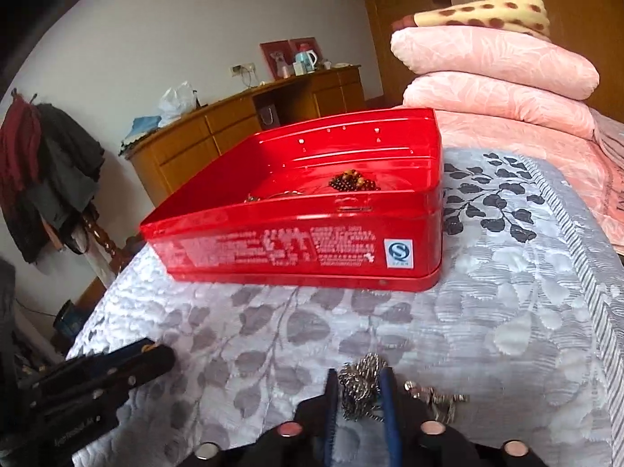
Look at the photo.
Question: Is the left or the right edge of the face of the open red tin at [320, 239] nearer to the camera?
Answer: The right edge.

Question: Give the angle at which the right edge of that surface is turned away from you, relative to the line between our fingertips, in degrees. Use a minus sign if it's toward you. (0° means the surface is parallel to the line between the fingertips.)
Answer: -12

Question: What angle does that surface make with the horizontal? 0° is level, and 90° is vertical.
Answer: 90 degrees.

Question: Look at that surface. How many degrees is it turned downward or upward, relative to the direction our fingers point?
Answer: Downward by 37 degrees.

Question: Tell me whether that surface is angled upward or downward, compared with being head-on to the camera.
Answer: Downward.

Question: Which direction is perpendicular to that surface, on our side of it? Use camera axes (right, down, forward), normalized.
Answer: (-0.33, 0.59, -0.74)

